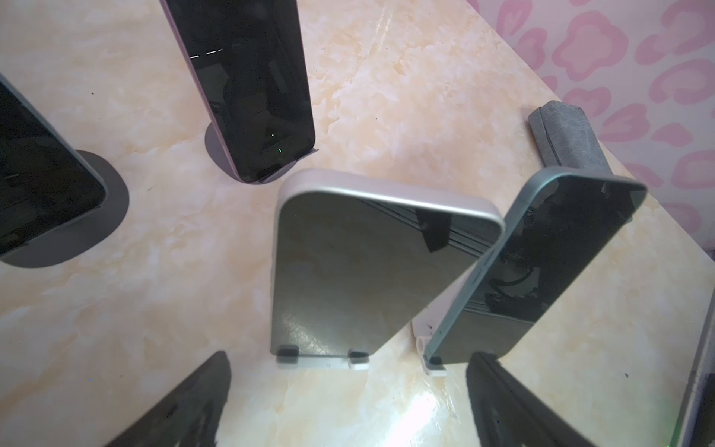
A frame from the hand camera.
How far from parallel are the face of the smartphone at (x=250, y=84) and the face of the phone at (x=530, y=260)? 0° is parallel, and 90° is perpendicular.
35°
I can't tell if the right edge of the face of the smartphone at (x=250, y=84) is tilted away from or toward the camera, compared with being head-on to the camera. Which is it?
Away
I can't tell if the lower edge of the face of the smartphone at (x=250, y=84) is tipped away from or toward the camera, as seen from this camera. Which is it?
Away
